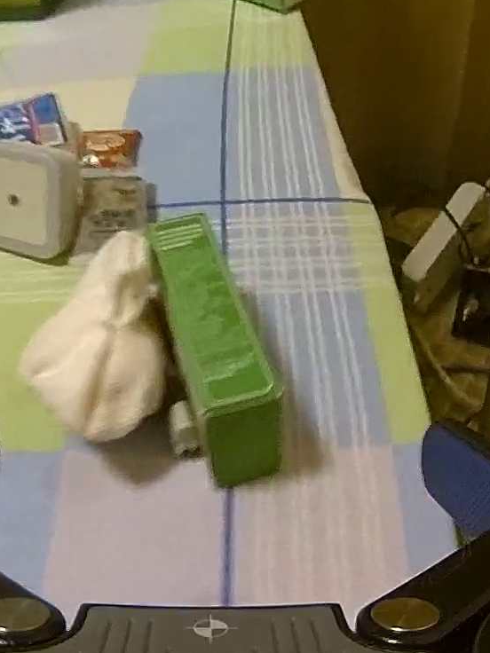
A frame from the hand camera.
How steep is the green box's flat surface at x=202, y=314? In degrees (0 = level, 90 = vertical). 1 degree.
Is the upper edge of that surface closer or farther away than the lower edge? Farther away.
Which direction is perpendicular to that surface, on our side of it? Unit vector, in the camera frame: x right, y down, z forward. [-0.02, -0.66, -0.75]
